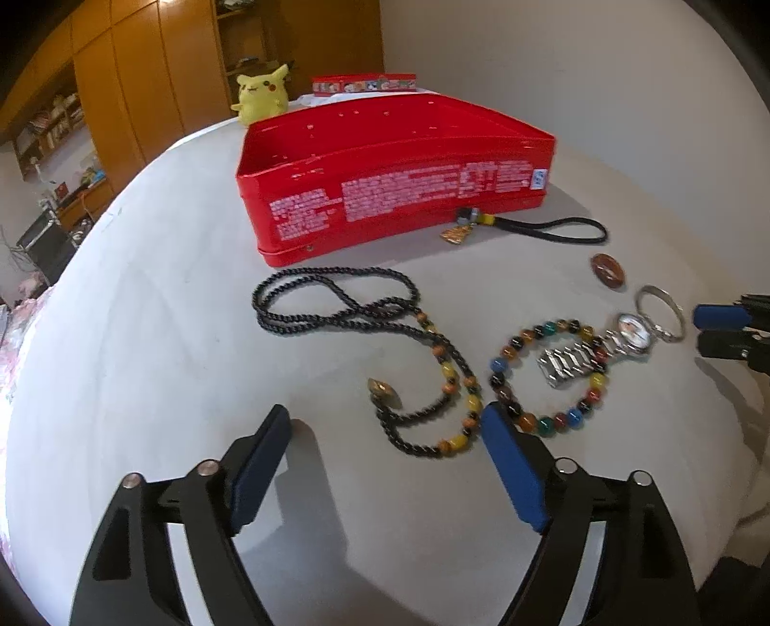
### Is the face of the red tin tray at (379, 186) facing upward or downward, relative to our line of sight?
Downward.

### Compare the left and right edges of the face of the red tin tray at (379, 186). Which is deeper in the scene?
The right edge.

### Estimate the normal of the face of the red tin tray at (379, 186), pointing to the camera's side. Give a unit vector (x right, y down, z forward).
(0.35, 0.68, -0.64)

